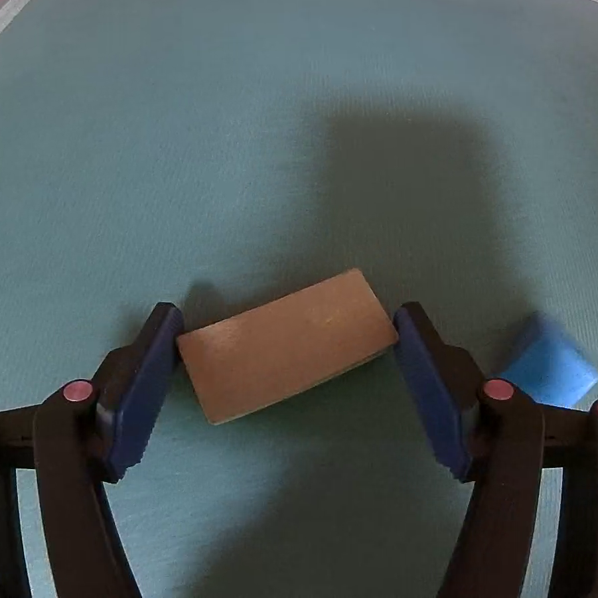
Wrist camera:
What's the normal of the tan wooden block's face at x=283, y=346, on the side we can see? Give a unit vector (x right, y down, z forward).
(0.07, -0.45, -0.89)
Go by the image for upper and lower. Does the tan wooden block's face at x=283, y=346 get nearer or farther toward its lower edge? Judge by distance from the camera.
nearer
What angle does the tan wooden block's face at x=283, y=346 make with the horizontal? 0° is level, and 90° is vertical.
6 degrees
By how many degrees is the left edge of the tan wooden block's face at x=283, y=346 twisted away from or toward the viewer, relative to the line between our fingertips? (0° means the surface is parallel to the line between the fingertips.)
toward by 2 degrees
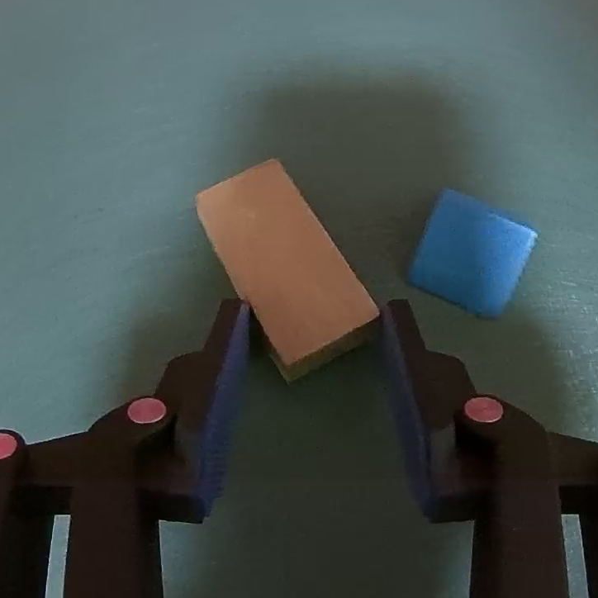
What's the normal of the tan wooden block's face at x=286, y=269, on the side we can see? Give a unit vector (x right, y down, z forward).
(-0.12, -0.40, -0.91)
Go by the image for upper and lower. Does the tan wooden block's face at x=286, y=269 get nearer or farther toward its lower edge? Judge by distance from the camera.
nearer
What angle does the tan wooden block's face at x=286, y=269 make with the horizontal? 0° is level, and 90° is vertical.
6 degrees
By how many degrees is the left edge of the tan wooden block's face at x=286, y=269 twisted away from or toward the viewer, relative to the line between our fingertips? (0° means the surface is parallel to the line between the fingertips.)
away by 6 degrees
